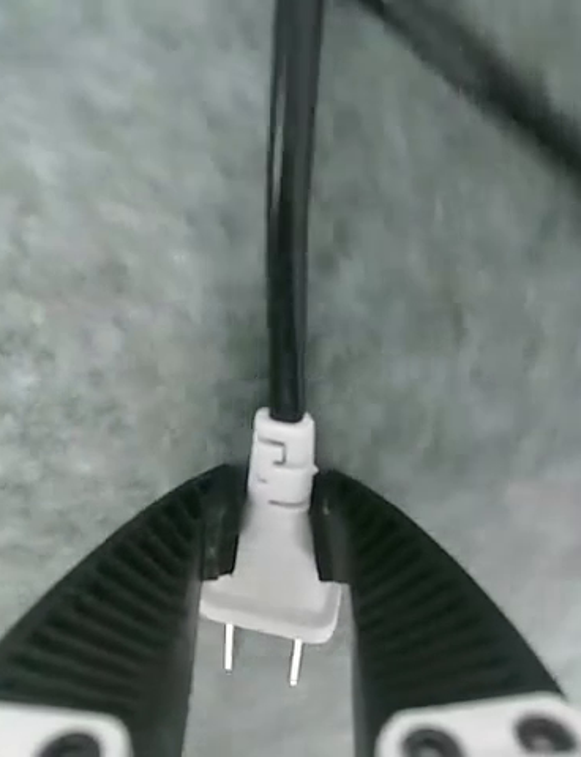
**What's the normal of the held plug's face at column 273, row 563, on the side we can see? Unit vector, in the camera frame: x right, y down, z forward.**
x=-0.07, y=0.32, z=-0.95

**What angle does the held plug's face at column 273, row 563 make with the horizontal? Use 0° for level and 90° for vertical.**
12 deg.

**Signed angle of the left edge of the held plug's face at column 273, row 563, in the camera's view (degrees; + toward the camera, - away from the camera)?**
-6

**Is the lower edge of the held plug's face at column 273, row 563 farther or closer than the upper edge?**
Farther.

